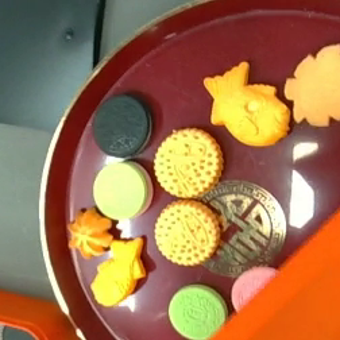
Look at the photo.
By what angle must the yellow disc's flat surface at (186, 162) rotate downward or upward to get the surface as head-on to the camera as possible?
Turn it up by 5°.

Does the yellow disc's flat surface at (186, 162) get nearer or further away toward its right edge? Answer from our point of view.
Nearer.

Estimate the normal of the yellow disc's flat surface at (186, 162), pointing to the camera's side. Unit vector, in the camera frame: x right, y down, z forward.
(-0.35, 0.10, -0.93)

